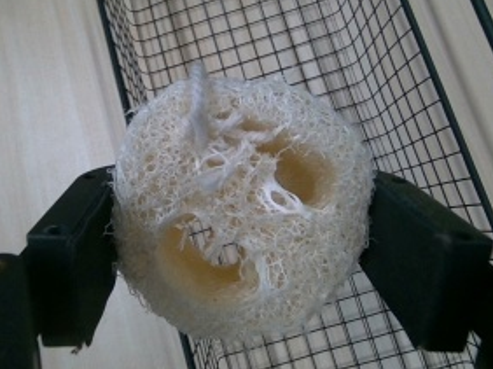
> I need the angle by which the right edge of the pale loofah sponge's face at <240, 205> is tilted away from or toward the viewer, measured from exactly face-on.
away by 2°
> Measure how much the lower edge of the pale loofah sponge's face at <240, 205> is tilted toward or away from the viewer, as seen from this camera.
away by 10°
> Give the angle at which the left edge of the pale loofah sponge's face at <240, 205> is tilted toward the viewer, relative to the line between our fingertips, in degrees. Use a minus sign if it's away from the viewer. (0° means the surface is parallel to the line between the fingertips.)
-4
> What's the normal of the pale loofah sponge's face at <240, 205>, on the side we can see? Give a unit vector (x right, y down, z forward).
[0.05, 0.11, -0.99]
